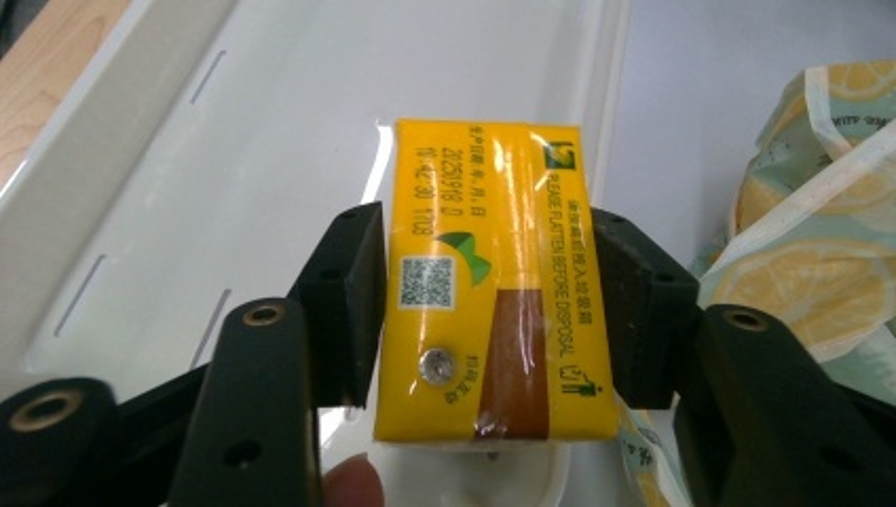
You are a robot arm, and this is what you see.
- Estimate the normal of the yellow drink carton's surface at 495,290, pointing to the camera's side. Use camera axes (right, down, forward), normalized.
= [0.07, -0.36, -0.93]
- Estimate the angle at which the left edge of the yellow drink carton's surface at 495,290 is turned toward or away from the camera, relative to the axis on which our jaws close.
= toward by 4°
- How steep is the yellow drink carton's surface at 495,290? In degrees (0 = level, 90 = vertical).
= 0°
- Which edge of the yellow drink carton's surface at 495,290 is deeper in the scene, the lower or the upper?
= upper
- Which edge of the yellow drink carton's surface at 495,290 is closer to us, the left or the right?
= left
